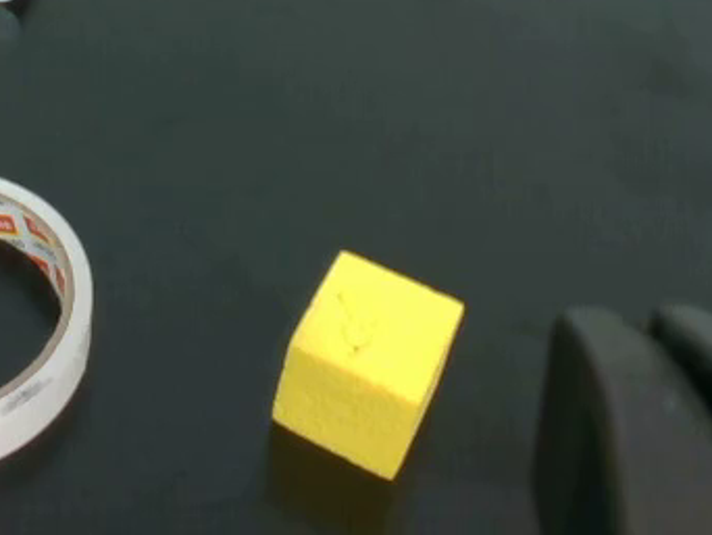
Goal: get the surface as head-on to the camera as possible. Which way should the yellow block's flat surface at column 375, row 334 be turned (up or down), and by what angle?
Turn it down by 37 deg
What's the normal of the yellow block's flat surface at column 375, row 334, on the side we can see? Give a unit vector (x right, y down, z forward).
[0.17, -0.63, -0.76]
